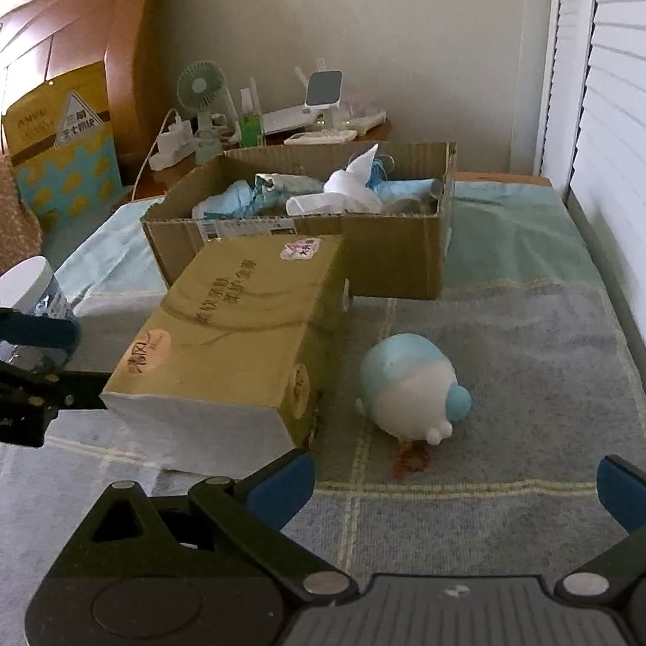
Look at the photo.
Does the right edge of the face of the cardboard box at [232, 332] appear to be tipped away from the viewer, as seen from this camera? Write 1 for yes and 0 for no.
0
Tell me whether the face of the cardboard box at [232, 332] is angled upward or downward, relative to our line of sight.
up
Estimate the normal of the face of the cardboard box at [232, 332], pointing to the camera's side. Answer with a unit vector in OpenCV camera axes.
x=-0.14, y=-0.75, z=-0.64
